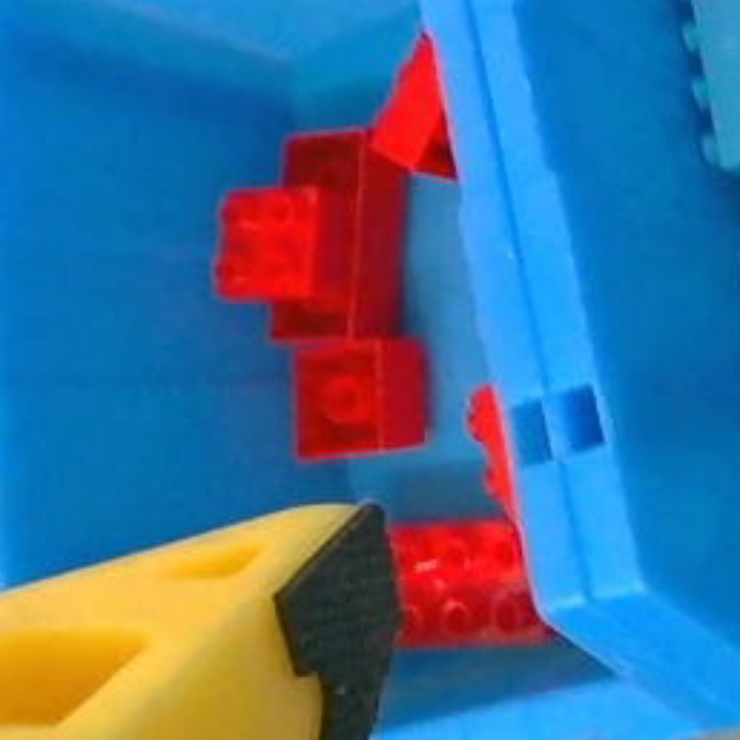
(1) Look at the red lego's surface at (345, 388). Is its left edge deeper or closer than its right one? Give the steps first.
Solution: Normal (right, down, forward): x=-0.47, y=0.05, z=-0.88
Result: deeper
